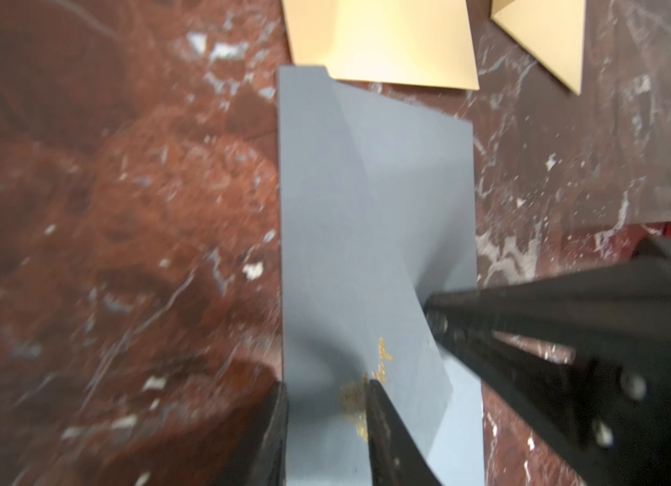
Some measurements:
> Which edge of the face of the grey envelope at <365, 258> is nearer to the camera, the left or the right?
Left.
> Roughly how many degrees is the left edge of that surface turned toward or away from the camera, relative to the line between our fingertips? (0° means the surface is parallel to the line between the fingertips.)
Toward by 28°.
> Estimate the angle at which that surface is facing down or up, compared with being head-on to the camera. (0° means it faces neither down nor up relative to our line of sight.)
0°.
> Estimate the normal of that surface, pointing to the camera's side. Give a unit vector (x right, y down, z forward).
[0.49, -0.04, -0.87]
